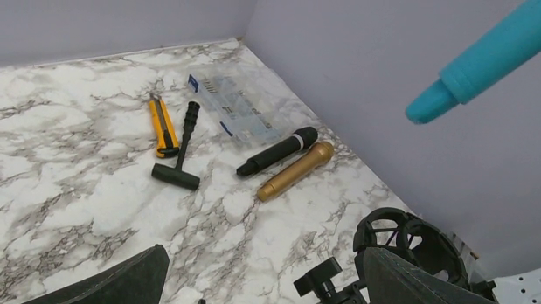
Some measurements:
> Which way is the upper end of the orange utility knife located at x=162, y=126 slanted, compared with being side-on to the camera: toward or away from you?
away from me
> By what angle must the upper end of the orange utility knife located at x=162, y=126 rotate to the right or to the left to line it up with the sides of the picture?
turn it 14° to the right
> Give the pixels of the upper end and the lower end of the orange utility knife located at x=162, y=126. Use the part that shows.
x=154, y=93 and x=171, y=157
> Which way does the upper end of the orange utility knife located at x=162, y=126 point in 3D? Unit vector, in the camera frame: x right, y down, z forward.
(-0.32, -0.74, 0.58)
